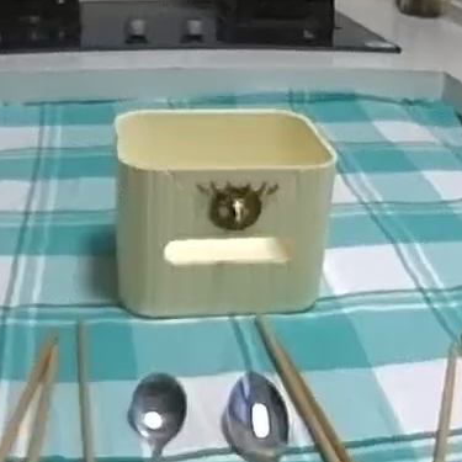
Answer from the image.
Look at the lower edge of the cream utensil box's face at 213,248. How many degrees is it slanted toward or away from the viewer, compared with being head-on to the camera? 29 deg away from the viewer
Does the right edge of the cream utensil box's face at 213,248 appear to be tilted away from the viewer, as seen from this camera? yes
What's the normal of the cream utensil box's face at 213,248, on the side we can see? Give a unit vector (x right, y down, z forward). [0.17, 0.46, -0.87]
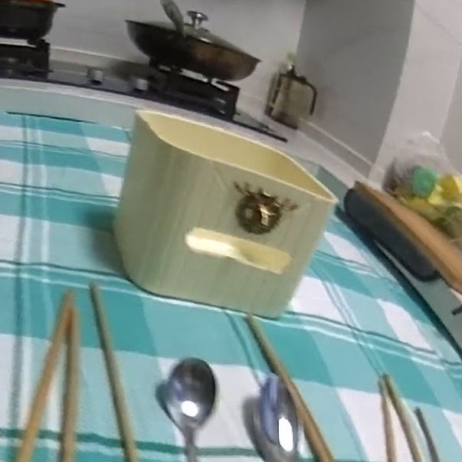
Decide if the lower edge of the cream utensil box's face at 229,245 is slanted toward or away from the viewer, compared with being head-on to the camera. away from the viewer
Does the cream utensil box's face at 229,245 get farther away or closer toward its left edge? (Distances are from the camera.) closer
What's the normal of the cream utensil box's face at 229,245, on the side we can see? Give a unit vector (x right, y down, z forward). [0.31, 0.47, -0.83]
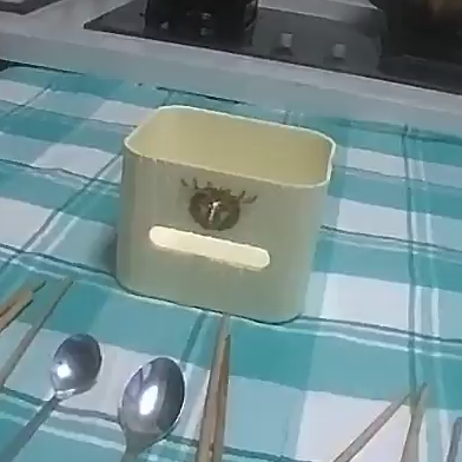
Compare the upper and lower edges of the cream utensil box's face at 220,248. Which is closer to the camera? the upper edge
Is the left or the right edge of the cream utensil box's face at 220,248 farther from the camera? the left edge
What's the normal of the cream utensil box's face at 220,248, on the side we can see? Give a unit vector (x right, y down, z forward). [-0.19, 0.45, -0.87]
